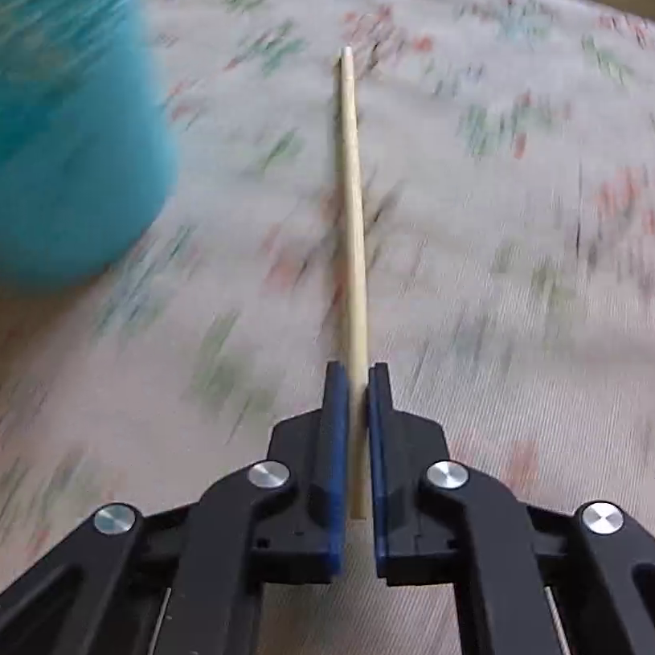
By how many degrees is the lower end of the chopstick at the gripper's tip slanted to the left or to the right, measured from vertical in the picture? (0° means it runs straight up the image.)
to the right by 2°
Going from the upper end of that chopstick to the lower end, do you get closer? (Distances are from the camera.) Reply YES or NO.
YES
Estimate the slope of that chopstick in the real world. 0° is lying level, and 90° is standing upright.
2°
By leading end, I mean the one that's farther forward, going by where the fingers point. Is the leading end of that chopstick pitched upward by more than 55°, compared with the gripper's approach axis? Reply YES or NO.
NO
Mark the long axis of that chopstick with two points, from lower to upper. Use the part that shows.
<362, 518> and <347, 46>
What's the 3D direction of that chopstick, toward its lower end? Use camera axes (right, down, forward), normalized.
(0.00, 0.90, -0.43)
